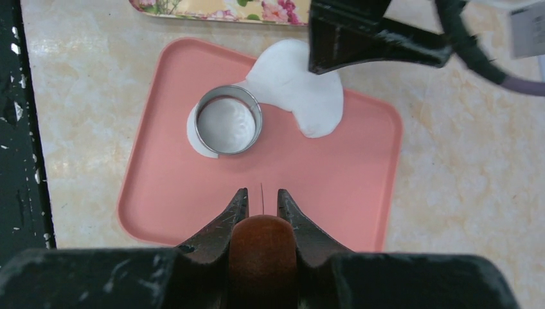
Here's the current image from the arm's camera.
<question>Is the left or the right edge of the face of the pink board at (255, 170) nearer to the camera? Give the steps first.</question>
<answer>Normal (right, down, forward): [0.25, -0.07, -0.97]
Result: Left</answer>
